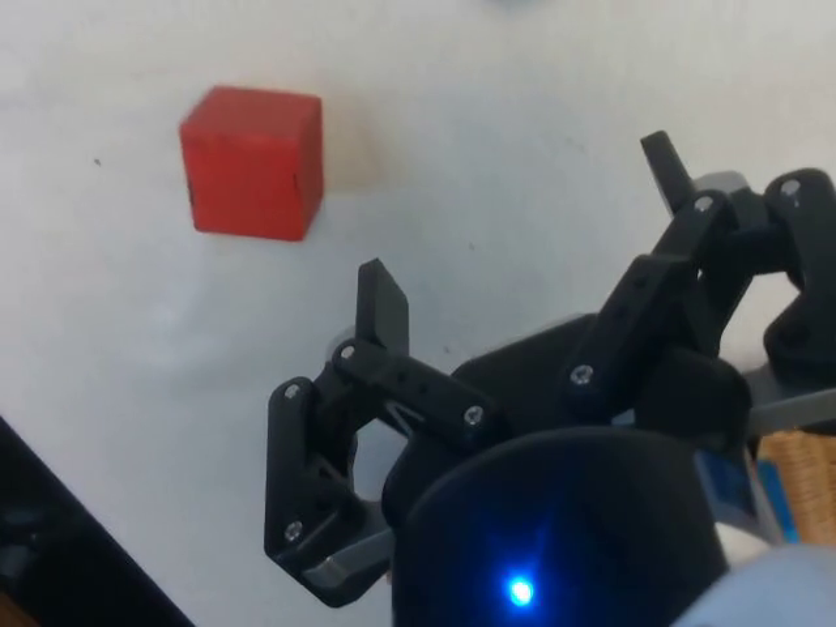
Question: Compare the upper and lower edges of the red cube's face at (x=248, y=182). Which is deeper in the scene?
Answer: Lower

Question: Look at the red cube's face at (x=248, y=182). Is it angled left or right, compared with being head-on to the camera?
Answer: Left

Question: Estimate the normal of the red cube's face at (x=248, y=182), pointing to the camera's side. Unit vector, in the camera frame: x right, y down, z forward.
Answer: x=-0.10, y=0.57, z=-0.81

